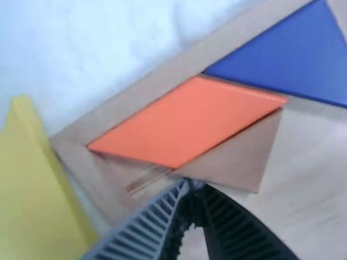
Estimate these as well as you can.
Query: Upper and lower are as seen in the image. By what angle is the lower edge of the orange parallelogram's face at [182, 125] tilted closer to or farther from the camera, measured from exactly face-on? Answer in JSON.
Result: {"direction": "farther", "degrees": 18}
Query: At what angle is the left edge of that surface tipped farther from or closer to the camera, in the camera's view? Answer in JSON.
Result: {"direction": "farther", "degrees": 3}
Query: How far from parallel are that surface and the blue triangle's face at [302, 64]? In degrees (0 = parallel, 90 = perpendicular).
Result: 5 degrees.
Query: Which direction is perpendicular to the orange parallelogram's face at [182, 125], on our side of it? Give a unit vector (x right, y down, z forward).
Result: (-0.08, 0.32, -0.94)
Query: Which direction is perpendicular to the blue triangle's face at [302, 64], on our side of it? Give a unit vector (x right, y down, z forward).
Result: (-0.10, 0.24, -0.97)
